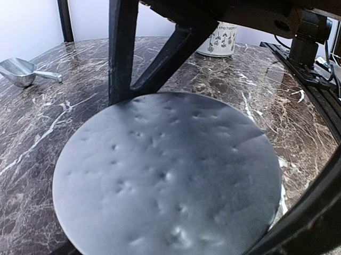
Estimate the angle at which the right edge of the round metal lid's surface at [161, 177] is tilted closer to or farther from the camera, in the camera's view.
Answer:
3 degrees closer.
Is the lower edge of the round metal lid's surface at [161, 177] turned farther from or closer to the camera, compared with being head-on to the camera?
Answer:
Closer.
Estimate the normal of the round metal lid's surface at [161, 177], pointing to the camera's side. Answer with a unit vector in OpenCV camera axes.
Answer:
(-0.01, -0.74, -0.67)
